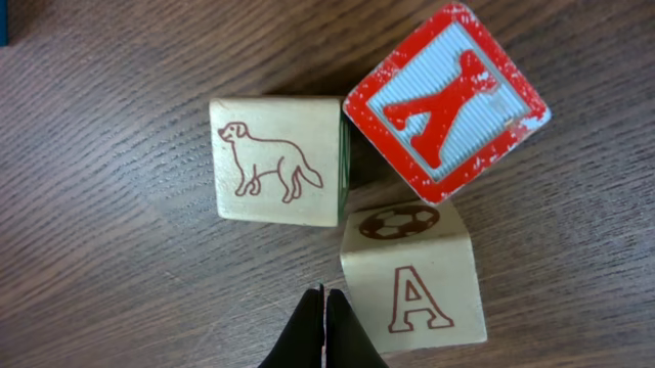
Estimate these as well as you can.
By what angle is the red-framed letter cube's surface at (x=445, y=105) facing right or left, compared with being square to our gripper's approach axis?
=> left by 9 degrees
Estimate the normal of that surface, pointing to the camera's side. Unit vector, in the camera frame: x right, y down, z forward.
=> [-0.16, 0.27, -0.95]
